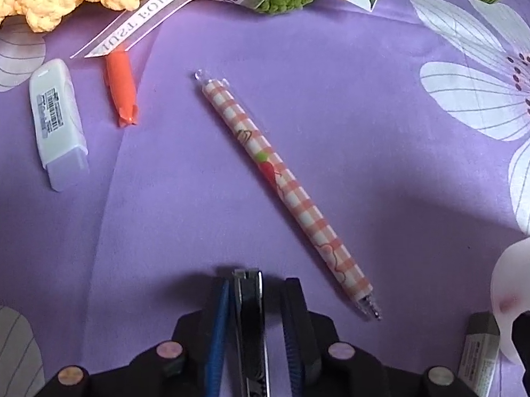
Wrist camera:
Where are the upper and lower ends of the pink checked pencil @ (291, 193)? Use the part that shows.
(199, 71) and (380, 319)

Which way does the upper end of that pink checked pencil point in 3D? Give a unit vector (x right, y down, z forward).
x=-0.55, y=-0.79, z=0.27

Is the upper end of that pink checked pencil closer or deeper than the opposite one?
deeper

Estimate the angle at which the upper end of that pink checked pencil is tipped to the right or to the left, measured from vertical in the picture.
36° left

